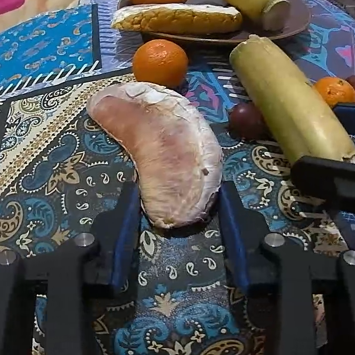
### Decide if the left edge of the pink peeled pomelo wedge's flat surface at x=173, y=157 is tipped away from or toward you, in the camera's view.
Away

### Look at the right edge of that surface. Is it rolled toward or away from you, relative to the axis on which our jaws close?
Toward

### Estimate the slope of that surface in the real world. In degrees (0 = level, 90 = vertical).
23 degrees

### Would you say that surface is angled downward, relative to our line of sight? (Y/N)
N

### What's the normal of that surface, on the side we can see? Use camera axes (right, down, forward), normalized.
[-0.34, -0.27, -0.90]

